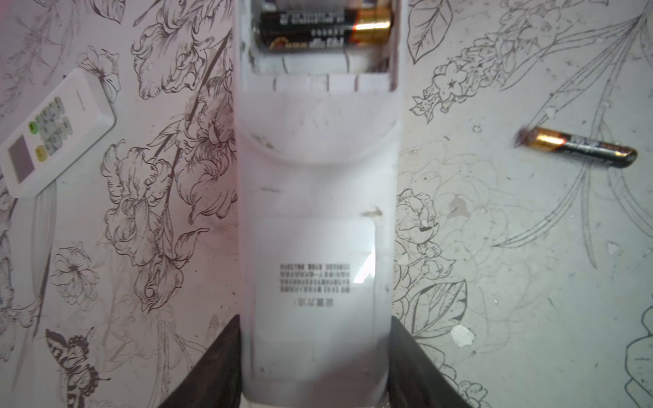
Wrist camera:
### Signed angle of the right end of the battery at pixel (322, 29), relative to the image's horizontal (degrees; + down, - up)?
-3

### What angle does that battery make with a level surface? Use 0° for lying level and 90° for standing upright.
12 degrees

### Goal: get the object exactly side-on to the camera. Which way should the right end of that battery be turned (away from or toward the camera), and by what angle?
0 degrees

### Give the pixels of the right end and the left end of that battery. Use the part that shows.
(391, 25) and (254, 33)

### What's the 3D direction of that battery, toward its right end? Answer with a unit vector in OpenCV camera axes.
(1.00, -0.02, 0.01)

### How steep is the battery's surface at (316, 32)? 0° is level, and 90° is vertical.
28 degrees

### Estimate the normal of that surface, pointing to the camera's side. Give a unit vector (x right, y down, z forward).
(0.02, 0.42, -0.91)

